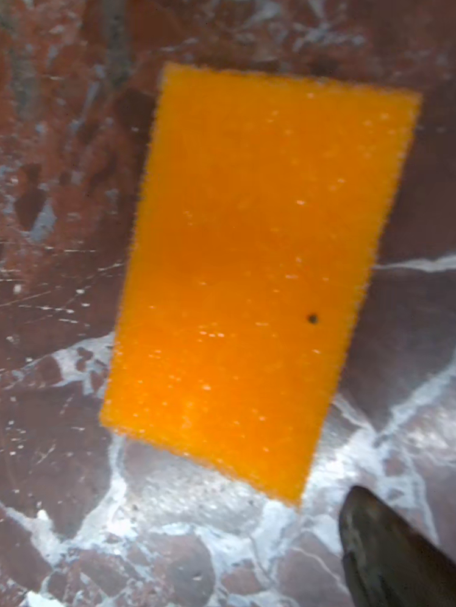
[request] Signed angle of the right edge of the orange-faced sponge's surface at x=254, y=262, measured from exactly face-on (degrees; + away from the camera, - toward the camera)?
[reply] -5
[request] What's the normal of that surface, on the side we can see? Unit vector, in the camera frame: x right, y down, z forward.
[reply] x=-0.16, y=0.21, z=-0.97
